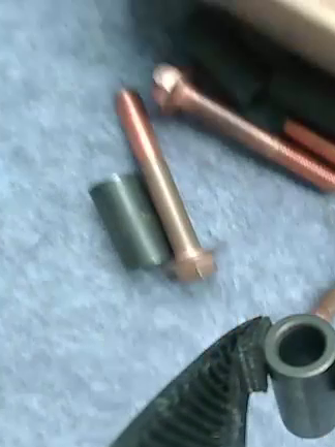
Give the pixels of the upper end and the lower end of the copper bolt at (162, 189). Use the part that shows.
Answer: (122, 90) and (198, 279)
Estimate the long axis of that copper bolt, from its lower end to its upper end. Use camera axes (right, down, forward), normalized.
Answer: [-0.34, -0.93, 0.17]
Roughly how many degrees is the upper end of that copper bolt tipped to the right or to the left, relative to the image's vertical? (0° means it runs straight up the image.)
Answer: to the left by 22 deg
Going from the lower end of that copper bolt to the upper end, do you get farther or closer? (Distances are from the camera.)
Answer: farther
